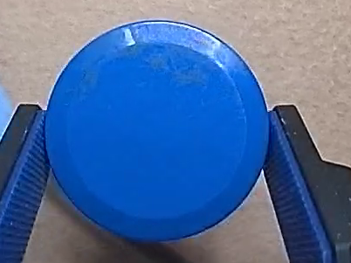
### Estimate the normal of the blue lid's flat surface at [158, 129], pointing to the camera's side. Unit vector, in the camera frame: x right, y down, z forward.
[-0.01, 0.04, -1.00]

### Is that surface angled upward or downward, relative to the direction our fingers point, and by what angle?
29 degrees up

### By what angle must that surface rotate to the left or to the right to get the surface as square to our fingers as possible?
turn it 4 degrees right

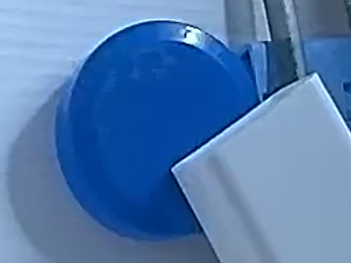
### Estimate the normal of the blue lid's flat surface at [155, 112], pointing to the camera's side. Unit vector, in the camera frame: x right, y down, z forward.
[0.43, -0.24, -0.87]

